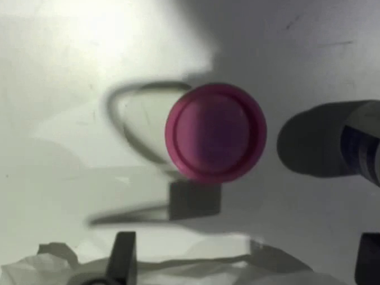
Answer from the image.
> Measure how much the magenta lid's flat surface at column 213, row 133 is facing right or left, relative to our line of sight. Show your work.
Normal (right, down, forward): x=-0.01, y=0.22, z=-0.98
Result: Right by 3°
